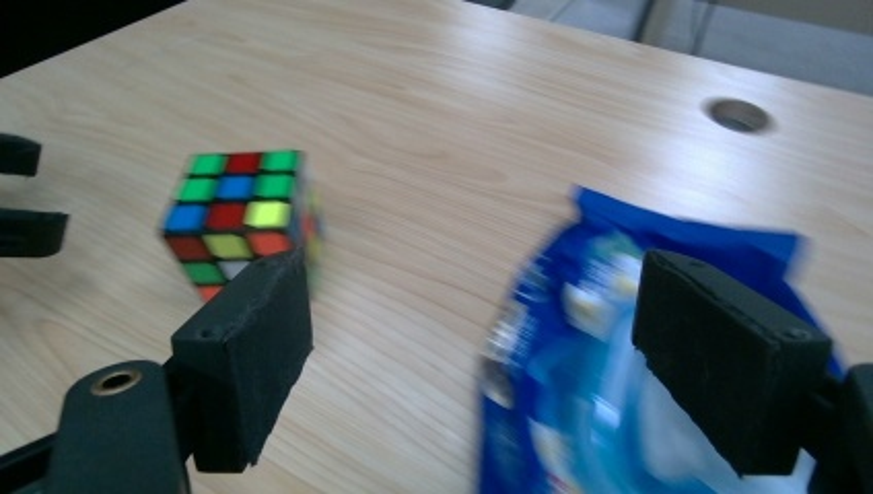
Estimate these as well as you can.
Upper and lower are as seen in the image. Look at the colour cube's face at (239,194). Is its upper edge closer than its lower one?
no
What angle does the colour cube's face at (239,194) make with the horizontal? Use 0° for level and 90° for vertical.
1 degree
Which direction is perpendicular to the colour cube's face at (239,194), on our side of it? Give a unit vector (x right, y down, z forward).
x=-0.01, y=-0.64, z=-0.77
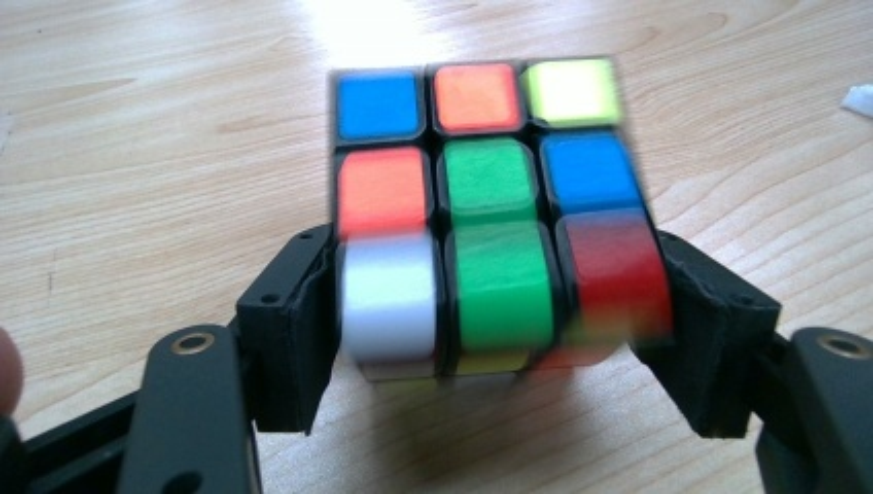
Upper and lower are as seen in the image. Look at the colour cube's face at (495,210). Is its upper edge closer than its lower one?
no
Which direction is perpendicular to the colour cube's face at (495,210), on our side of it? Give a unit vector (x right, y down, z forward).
x=-0.01, y=-0.38, z=-0.93
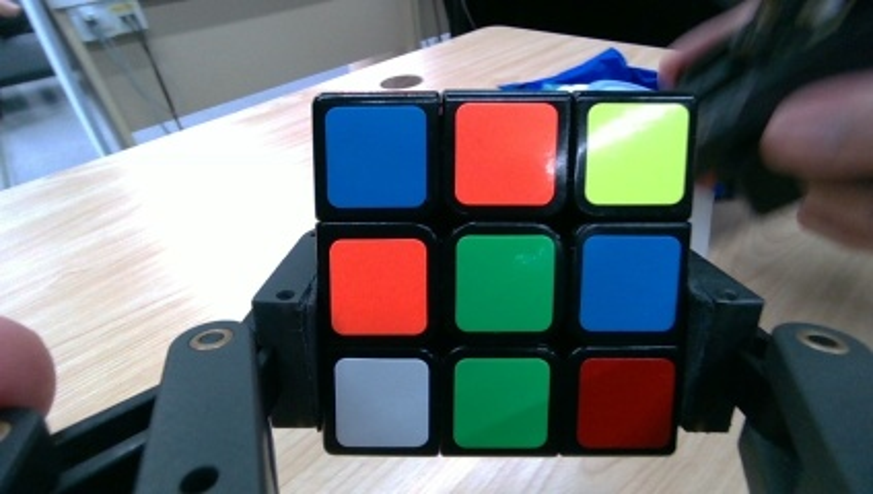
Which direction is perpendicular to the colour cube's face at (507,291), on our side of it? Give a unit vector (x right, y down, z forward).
x=-0.05, y=0.10, z=-0.99
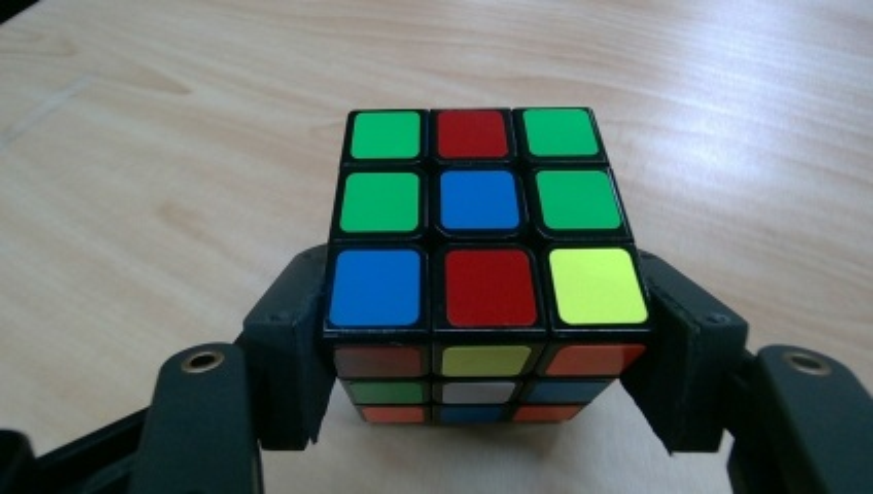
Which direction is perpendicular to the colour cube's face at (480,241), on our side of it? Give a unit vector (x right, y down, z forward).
x=-0.01, y=-0.52, z=-0.85
